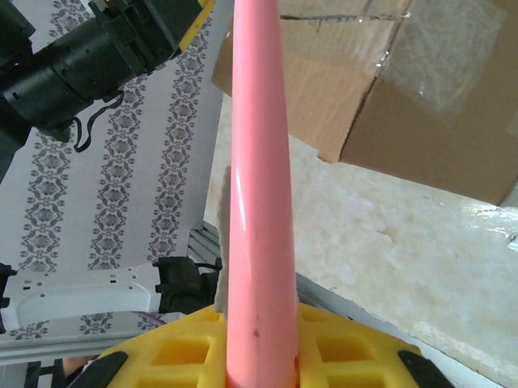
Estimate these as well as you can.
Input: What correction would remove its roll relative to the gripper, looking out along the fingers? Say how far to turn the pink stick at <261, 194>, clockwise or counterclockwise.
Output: turn it 2 deg clockwise
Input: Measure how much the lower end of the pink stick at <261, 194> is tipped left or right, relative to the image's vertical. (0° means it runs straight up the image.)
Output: 2 deg right
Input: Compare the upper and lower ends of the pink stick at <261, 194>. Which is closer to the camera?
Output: lower
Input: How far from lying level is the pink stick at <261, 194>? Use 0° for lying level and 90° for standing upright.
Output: 2 deg
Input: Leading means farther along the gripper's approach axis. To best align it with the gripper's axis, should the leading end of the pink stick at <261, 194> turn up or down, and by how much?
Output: turn it 51 deg down
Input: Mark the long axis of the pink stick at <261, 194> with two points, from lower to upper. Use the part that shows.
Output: <267, 387> and <255, 0>
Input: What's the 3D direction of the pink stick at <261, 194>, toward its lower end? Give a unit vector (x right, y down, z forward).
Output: [0.03, 0.97, -0.23]
